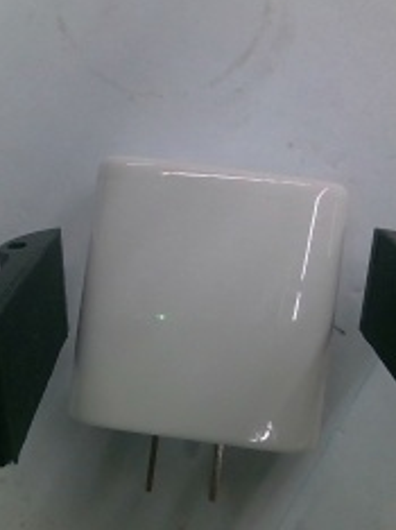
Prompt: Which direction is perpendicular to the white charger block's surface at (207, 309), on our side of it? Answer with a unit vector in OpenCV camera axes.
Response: x=0.03, y=0.02, z=-1.00

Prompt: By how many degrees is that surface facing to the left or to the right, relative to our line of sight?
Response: 3 degrees right

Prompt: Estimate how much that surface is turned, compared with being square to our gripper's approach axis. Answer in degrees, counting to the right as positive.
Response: -1

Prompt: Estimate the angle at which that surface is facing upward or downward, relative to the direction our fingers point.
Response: 17 degrees up

